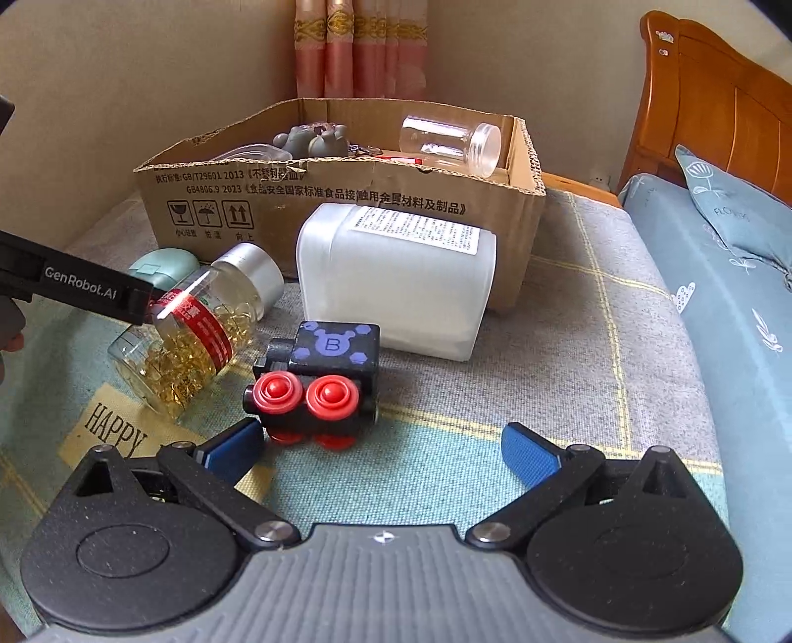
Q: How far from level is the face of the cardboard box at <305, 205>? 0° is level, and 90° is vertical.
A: 90°
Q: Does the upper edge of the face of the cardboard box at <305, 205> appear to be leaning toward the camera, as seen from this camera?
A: yes
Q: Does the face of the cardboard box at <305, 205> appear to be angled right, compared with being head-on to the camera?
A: no
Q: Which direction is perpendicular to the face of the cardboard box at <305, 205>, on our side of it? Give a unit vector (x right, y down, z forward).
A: x=-0.23, y=0.66, z=-0.71
